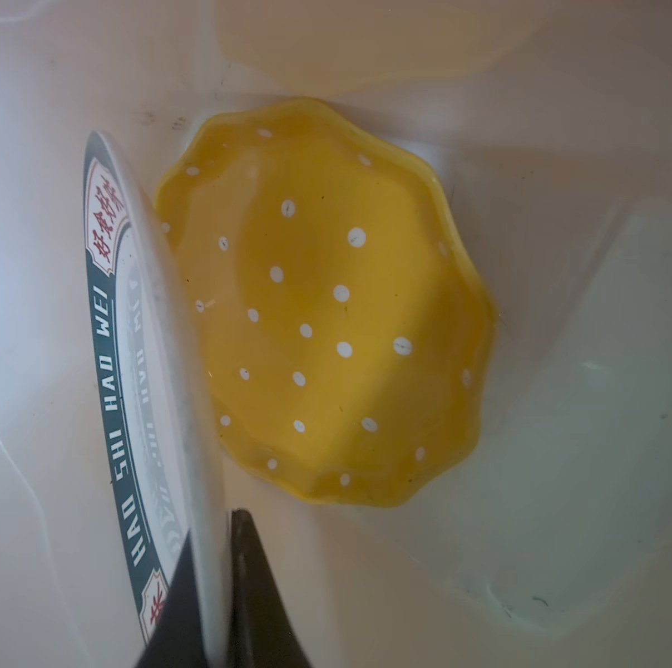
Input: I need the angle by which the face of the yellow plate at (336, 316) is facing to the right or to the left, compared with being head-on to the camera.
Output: 24 degrees left
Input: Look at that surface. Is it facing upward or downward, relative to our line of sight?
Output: Down
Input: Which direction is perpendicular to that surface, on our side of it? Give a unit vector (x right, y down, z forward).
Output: x=-0.39, y=0.32, z=-0.86
